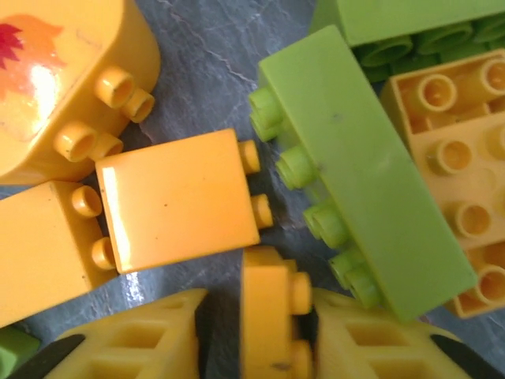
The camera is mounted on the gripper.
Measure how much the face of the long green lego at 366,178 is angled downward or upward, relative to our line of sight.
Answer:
Up by 4°
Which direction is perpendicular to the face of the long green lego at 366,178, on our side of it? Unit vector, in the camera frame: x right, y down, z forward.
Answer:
(-0.05, -0.03, -1.00)
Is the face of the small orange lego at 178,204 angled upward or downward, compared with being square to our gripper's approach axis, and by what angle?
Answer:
Up by 29°
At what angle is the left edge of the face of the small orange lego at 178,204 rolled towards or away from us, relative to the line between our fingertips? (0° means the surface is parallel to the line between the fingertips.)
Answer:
Towards by 1°
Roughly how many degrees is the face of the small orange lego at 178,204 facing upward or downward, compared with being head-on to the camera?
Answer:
0°
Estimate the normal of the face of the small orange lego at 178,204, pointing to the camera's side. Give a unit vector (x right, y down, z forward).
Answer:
(0.00, -0.04, -1.00)
